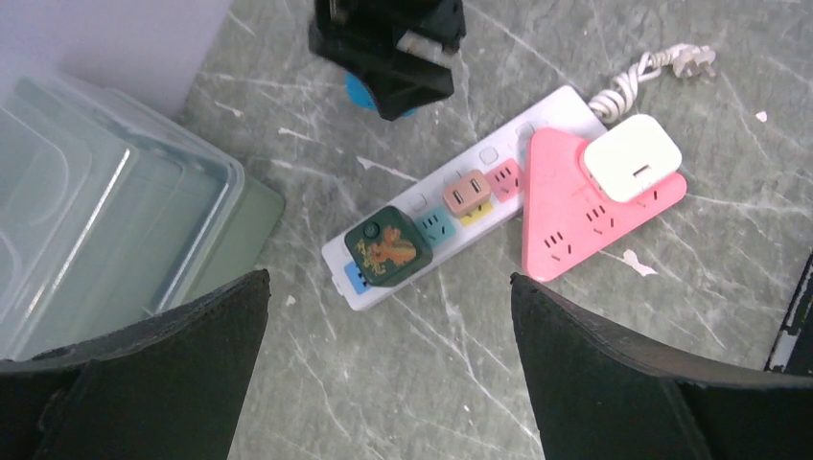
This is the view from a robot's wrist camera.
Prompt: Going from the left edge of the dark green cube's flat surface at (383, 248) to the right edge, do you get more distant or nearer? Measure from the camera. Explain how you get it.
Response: Normal (right, down, forward): (-0.24, -0.17, -0.96)
Result: nearer

